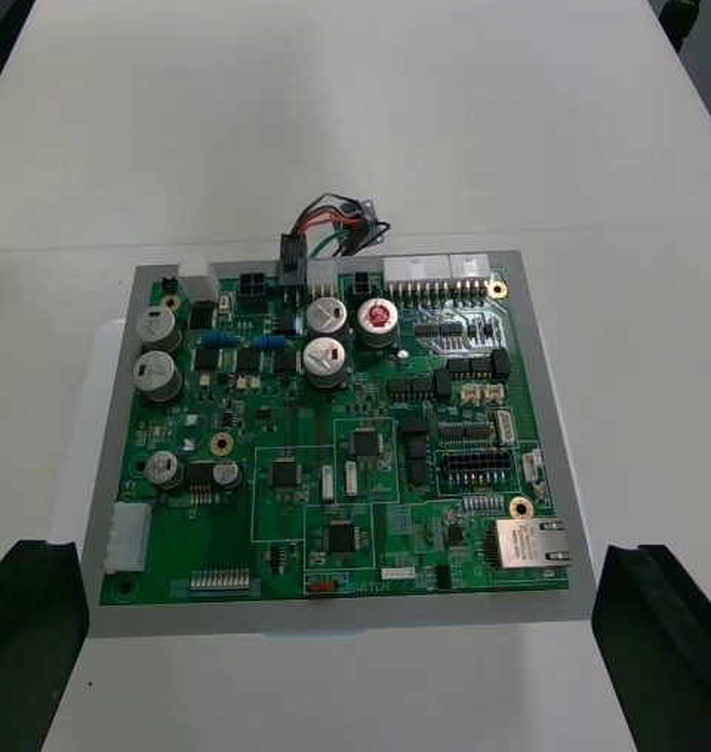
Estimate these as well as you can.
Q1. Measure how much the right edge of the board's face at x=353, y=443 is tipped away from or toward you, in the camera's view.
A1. toward me by 2 degrees

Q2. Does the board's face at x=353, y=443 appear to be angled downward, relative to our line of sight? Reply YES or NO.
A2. NO

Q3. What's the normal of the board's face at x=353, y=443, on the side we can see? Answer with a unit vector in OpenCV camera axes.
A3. x=-0.03, y=-0.38, z=-0.92

